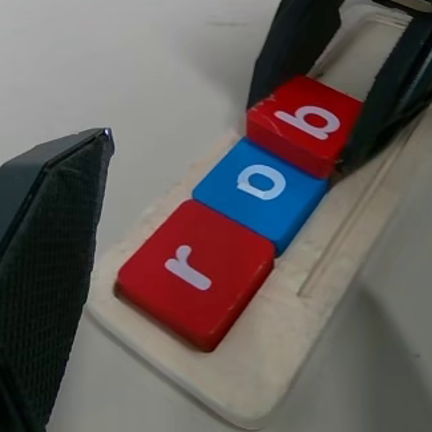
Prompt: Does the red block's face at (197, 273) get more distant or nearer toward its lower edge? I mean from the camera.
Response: Nearer

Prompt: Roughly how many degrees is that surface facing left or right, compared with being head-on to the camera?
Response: 7 degrees left

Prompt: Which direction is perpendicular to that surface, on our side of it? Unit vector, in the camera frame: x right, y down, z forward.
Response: x=-0.08, y=-0.57, z=-0.82

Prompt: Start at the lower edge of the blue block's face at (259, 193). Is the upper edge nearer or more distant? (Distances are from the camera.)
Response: More distant

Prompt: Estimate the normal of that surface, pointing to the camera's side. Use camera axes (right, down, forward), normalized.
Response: x=-0.07, y=-0.61, z=-0.79

